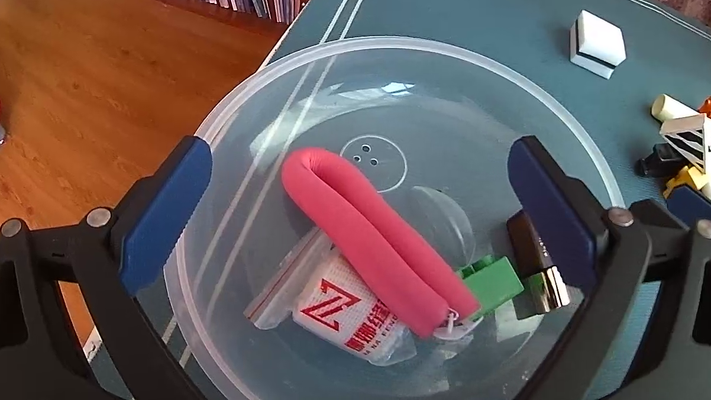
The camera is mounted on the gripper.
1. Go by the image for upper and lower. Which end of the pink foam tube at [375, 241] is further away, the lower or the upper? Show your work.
Ends: lower [458, 327]; upper [299, 147]
Axis, upper to lower (right, down, forward): [0.55, 0.65, -0.52]
Result: the upper end
